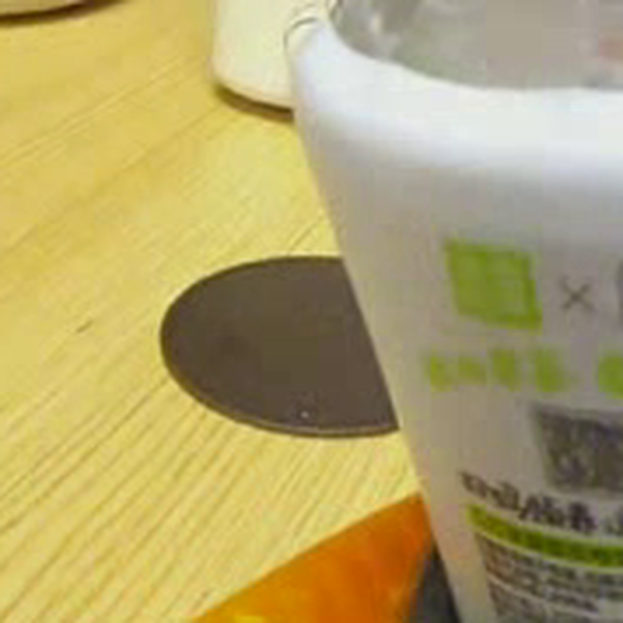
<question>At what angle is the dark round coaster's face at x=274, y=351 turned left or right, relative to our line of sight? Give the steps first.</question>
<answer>Normal (right, down, forward): x=0.08, y=-0.79, z=-0.60
Result: 5 degrees right</answer>
